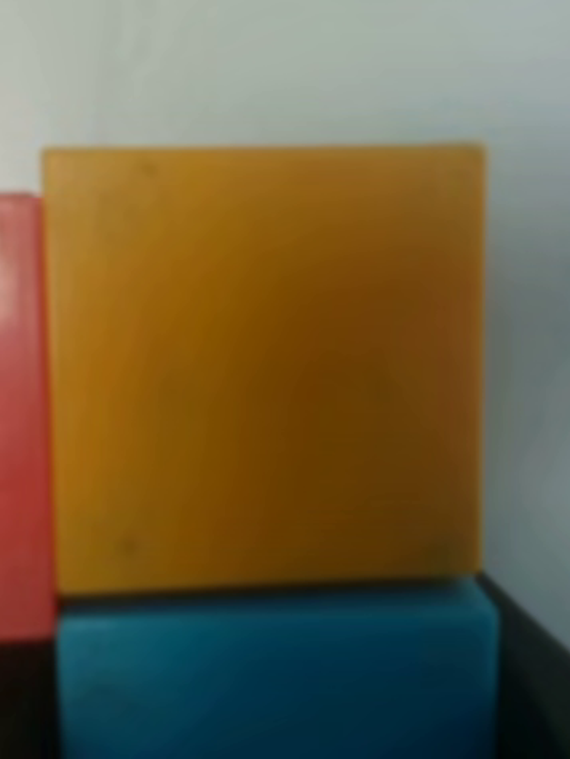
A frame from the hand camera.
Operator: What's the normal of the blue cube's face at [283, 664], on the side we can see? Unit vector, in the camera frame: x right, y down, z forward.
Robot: [0.14, 0.12, -0.98]
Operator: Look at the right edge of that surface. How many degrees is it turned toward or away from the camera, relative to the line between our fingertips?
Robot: away from the camera by 4°
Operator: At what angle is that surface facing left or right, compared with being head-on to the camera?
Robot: right by 8°
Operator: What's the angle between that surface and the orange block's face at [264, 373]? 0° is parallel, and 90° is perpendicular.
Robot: 4°
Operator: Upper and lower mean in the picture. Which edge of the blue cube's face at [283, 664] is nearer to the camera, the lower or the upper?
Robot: the upper edge
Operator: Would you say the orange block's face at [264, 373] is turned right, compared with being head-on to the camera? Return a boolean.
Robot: true
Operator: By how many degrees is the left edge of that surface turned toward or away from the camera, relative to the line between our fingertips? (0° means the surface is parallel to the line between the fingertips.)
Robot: toward the camera by 5°
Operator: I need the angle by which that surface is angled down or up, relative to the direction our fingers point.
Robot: up by 20°
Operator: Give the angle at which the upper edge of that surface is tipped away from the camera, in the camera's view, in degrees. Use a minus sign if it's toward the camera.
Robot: -2
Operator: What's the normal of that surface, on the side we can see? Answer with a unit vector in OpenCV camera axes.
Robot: [0.16, 0.05, -0.99]
